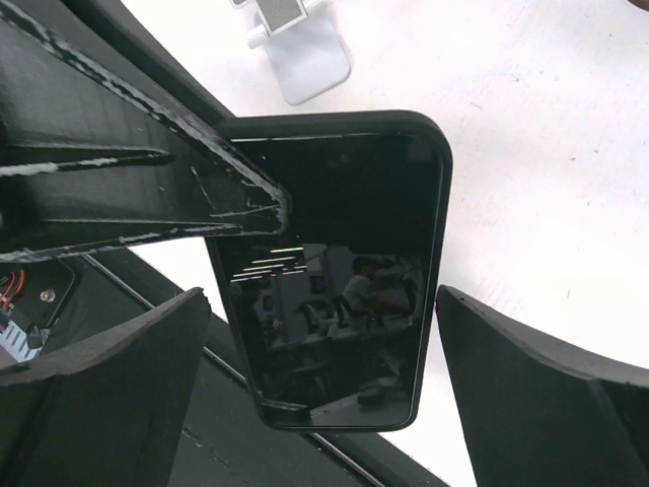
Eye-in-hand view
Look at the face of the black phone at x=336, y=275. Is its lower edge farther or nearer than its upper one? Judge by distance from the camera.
Farther
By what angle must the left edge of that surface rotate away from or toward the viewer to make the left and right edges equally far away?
Turn it toward the viewer by 3°
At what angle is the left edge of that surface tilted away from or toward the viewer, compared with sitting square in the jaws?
Away from the viewer by 4°
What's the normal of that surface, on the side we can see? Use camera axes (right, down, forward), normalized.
(-0.07, 0.54, -0.84)
